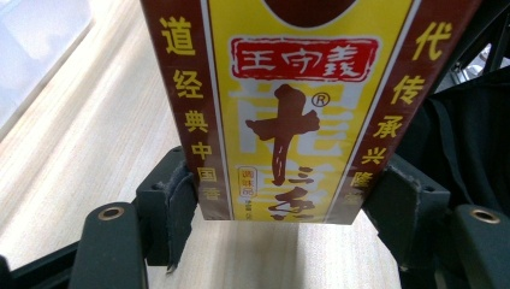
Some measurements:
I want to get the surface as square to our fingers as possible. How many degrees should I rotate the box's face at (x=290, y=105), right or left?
Turn it right by 3 deg.
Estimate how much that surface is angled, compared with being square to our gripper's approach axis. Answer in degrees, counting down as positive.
28
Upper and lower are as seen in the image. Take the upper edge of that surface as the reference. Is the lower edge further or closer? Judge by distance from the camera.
Further.
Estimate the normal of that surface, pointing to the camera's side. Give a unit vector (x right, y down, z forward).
[-0.05, 0.71, -0.70]
